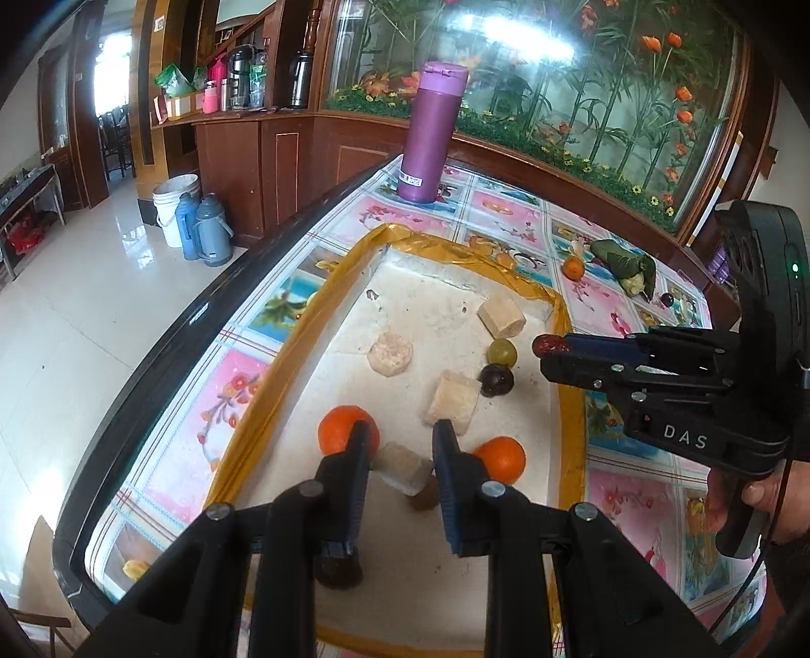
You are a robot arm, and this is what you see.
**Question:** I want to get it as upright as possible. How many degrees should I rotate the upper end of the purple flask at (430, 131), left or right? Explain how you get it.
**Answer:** Ends: upper (447, 62); lower (414, 202)
Axis, lower to upper (right, down, forward): x=0.19, y=-0.69, z=-0.70
Up: x=0.19, y=-0.67, z=-0.72
Result: 0 degrees

